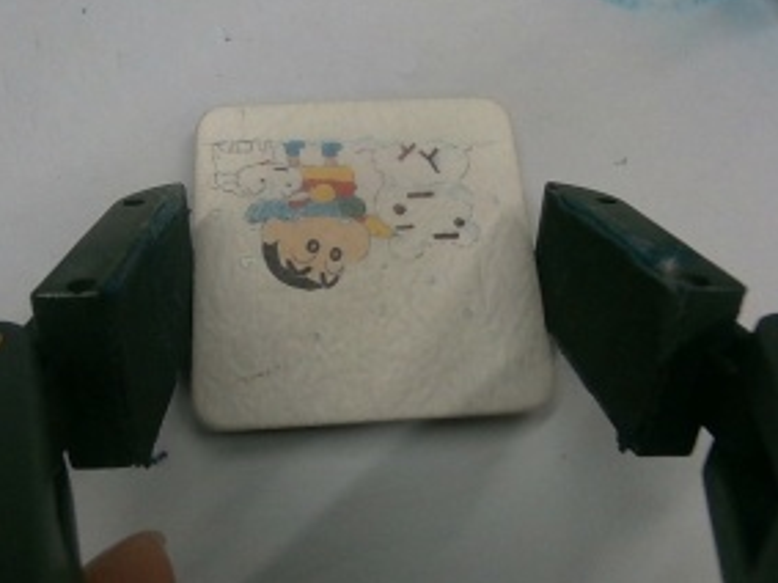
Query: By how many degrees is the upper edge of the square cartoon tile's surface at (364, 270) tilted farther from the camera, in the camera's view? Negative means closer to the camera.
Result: 17
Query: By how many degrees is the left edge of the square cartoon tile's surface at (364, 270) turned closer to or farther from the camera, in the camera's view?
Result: Closer to the camera by 4°.
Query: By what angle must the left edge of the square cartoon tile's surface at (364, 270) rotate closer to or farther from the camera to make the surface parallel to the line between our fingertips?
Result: Turn it farther from the camera by 2°.
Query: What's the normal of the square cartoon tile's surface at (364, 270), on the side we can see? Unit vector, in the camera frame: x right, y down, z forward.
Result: [0.11, -0.26, -0.96]
